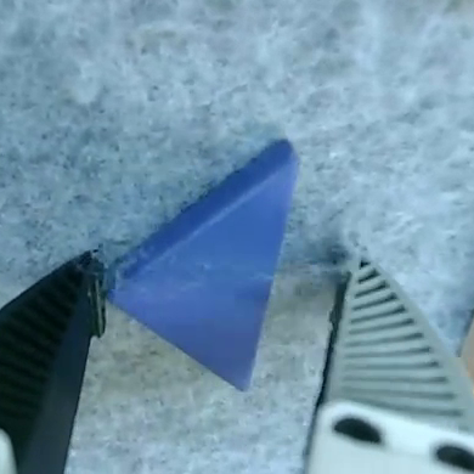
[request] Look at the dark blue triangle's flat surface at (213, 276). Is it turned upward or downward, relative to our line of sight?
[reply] downward
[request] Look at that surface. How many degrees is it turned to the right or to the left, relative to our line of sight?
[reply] 14 degrees to the right
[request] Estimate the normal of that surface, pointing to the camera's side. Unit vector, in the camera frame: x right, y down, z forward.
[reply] (0.21, 0.64, -0.74)
